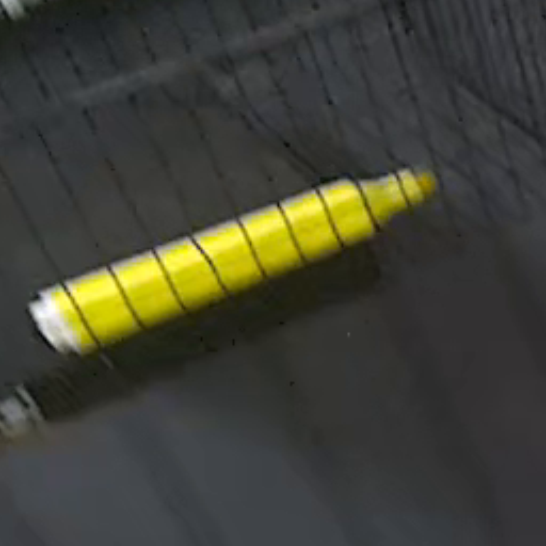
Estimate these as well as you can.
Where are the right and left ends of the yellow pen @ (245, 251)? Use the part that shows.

(434, 178) and (39, 332)

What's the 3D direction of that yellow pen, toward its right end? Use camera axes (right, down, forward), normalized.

[0.89, -0.41, 0.21]

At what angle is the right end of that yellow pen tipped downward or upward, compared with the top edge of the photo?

upward by 21°

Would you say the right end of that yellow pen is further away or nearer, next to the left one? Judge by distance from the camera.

further away

